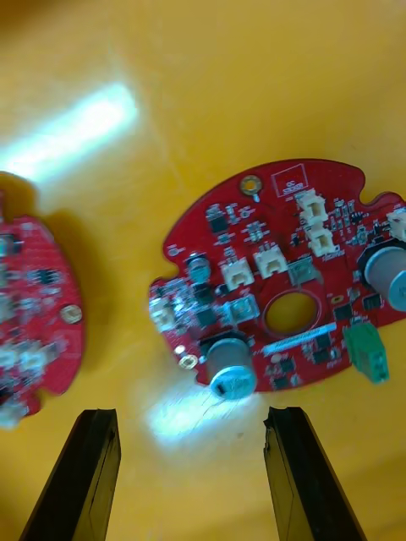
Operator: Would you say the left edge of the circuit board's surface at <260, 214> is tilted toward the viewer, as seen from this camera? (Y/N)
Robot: Y
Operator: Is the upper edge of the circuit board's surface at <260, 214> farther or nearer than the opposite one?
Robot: Nearer.
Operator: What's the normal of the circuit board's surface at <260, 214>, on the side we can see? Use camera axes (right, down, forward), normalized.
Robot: [0.08, 0.46, -0.88]
